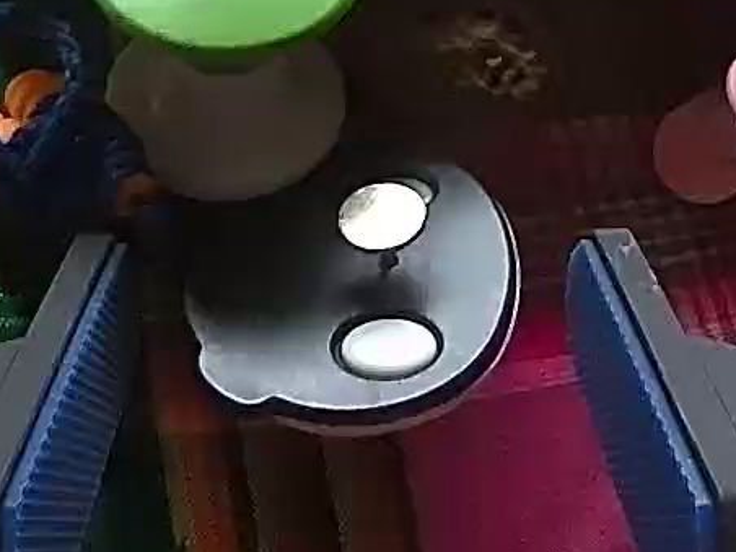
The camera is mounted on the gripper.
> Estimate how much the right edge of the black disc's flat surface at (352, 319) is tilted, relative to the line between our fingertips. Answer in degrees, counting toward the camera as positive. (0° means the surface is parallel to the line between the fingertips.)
4
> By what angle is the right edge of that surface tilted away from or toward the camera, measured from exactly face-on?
toward by 3 deg
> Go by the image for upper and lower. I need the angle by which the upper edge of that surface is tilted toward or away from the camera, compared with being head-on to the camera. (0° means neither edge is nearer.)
away by 34 deg
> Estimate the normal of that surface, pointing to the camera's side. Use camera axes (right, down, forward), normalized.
x=-0.04, y=-0.60, z=-0.80
